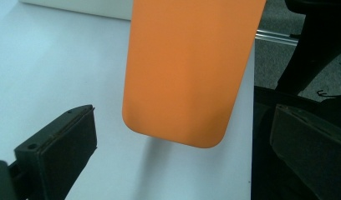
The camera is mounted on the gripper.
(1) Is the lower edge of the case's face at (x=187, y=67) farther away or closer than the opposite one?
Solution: Farther away
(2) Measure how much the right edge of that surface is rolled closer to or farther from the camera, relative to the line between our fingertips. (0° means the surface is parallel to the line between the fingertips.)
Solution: 10 deg closer
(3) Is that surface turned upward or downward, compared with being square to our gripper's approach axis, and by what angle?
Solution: 2 deg down
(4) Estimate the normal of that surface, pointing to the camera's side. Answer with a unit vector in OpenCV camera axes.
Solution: (-0.13, 0.32, -0.94)
